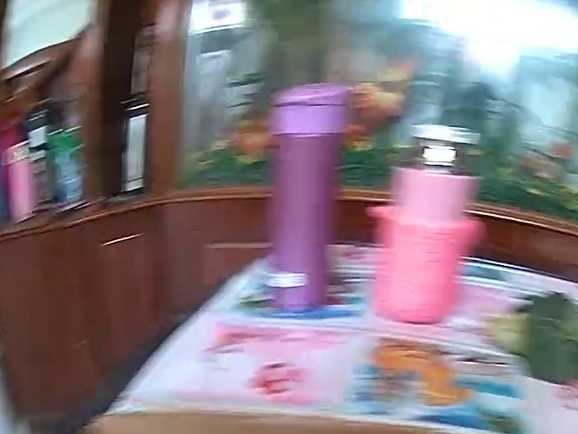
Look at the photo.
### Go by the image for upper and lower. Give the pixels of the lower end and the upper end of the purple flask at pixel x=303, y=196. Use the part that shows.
x=298, y=311 and x=315, y=83

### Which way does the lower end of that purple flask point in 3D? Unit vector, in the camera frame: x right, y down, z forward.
[-0.01, 0.98, 0.19]

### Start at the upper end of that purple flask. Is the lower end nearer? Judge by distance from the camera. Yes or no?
no

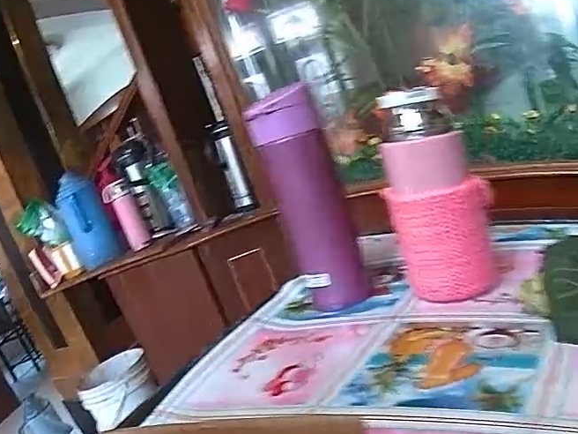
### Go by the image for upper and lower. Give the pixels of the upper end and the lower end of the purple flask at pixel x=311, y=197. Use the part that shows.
x=274, y=89 and x=345, y=307

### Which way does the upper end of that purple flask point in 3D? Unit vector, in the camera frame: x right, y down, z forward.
[-0.31, -0.94, -0.14]

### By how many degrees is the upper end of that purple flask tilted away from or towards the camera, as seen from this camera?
7° towards

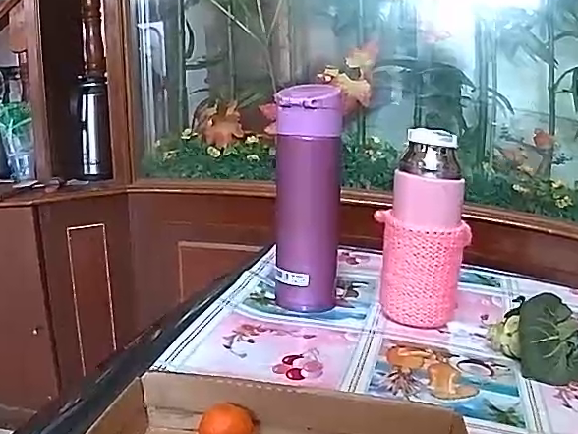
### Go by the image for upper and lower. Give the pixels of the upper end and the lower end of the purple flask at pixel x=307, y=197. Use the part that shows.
x=308, y=83 and x=303, y=311

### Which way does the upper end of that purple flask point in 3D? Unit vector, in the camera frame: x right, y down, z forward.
[0.03, -0.98, -0.18]

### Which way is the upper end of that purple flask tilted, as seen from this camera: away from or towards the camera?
towards

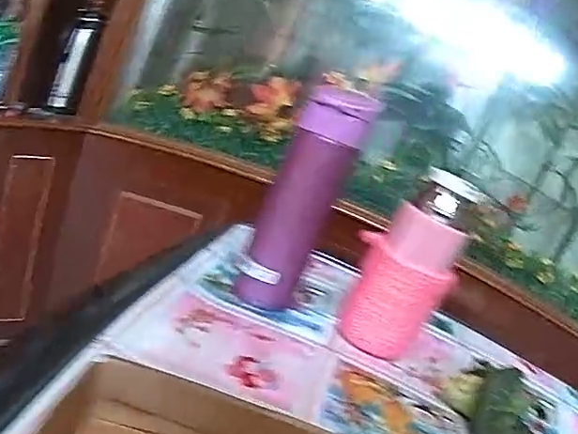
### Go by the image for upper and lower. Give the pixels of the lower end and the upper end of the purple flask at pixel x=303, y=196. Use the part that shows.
x=261, y=309 and x=348, y=85

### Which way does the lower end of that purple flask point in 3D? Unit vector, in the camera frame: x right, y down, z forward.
[-0.33, 0.92, 0.20]

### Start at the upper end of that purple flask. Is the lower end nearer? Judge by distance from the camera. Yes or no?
no

